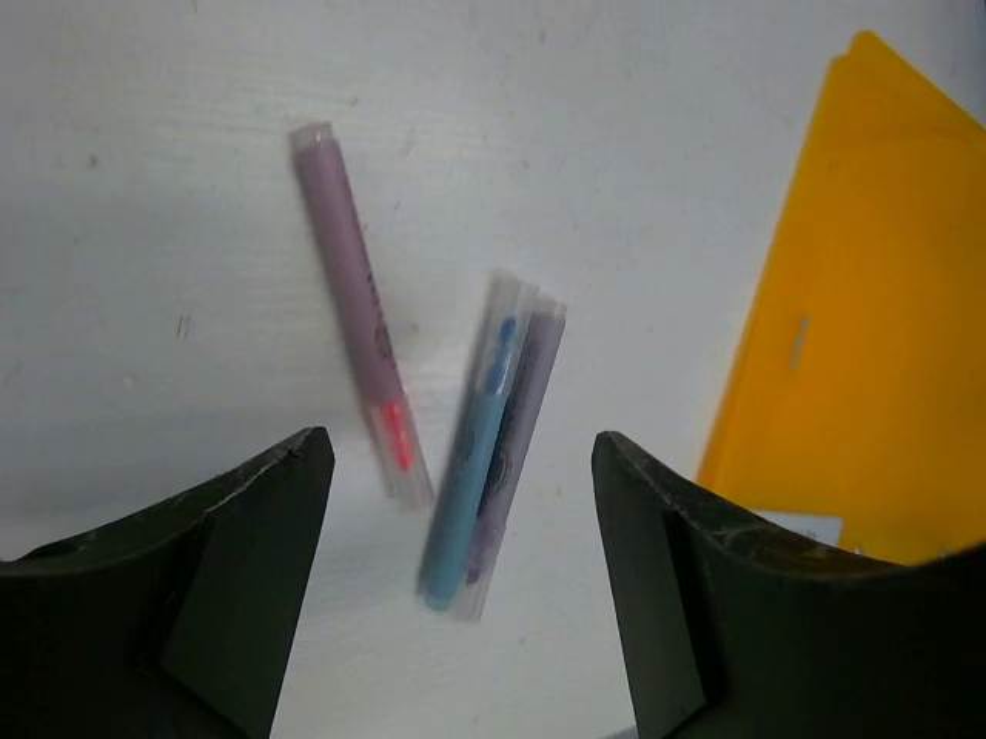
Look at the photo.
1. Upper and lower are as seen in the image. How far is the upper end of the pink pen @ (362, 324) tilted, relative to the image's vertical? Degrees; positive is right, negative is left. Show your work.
Ends: upper (310, 124); lower (412, 510)
Result: -15
